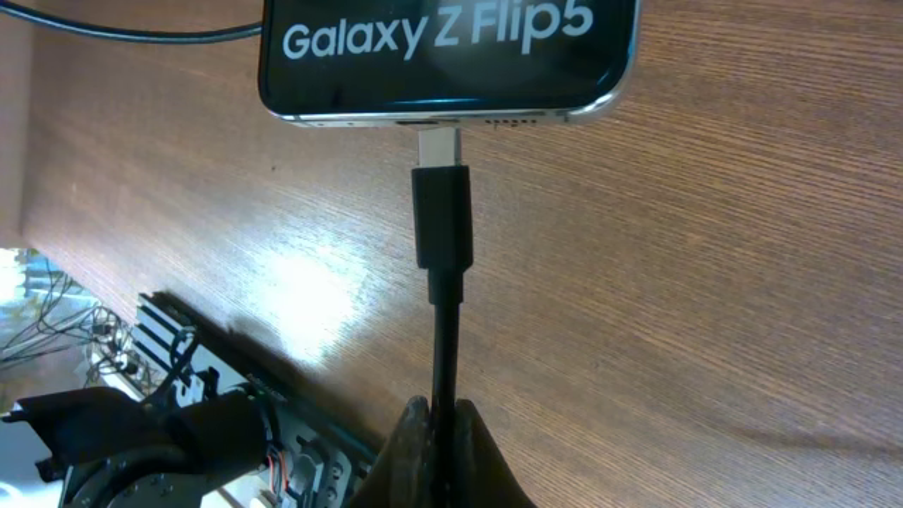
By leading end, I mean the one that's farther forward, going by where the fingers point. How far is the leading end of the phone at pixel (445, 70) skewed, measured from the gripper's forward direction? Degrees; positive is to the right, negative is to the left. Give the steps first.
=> Ends: left (256, 72); right (633, 69)
Axis, right to left (right, down, forward): [-0.93, -0.13, 0.33]
Fingers: [0.00, -0.42, 0.91]
Result: -69
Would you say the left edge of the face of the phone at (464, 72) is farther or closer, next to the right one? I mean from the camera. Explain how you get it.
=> Normal (right, down, forward): [-0.34, 0.02, -0.94]
Result: farther
